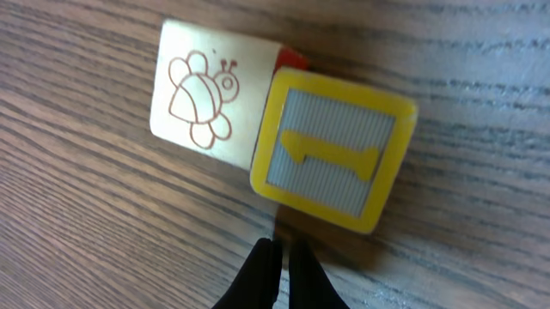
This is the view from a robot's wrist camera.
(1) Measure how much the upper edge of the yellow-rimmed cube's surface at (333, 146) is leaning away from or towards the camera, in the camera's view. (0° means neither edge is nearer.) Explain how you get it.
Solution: Normal (right, down, forward): (-0.32, 0.18, -0.93)
Result: 9 degrees towards.
